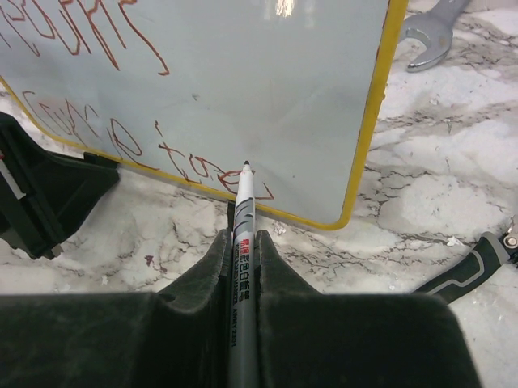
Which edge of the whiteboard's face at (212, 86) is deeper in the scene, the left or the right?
Left.
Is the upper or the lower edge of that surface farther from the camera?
Lower.
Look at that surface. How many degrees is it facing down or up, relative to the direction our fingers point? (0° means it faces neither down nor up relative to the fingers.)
Down by 3°.
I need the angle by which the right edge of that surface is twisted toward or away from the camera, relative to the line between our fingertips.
Toward by 25°.
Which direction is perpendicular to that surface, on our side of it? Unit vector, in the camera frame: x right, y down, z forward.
[-0.42, 0.73, -0.54]
